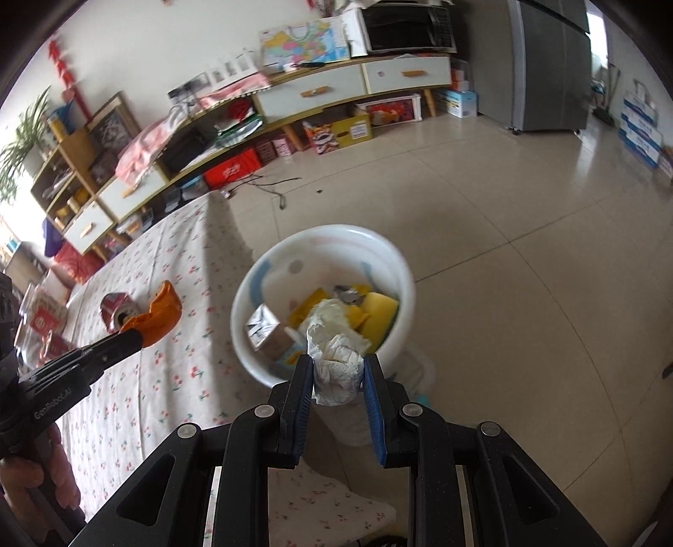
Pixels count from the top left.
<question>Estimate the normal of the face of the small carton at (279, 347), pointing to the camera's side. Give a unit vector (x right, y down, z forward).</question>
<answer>x=0.53, y=0.27, z=-0.81</answer>
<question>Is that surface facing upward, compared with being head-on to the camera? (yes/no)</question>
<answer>No.</answer>
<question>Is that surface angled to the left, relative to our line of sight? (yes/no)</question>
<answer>No.</answer>
